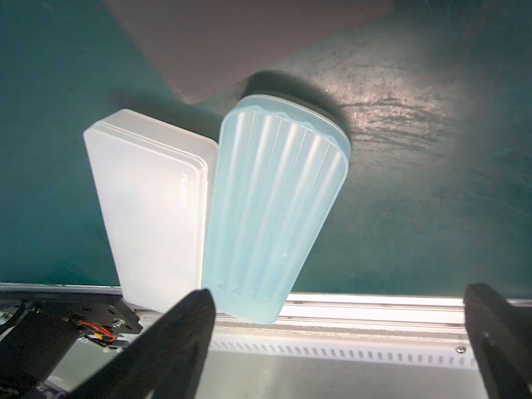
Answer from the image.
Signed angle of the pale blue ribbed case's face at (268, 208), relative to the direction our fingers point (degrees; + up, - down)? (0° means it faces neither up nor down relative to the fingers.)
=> -6
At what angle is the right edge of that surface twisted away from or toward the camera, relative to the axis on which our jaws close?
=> toward by 7 deg
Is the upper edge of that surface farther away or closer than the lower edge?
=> closer
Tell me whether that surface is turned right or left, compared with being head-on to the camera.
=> left
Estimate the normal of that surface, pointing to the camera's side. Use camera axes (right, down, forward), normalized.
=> x=-0.33, y=0.64, z=-0.70
